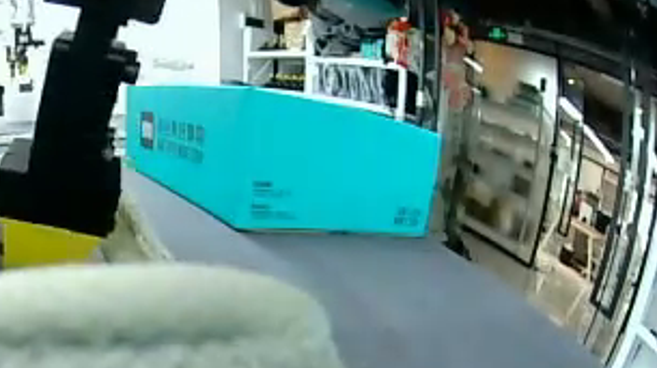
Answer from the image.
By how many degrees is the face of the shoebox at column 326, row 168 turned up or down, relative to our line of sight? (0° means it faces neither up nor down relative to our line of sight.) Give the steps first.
Normal (right, down, forward): (0.64, 0.24, -0.73)
Result: down by 16 degrees
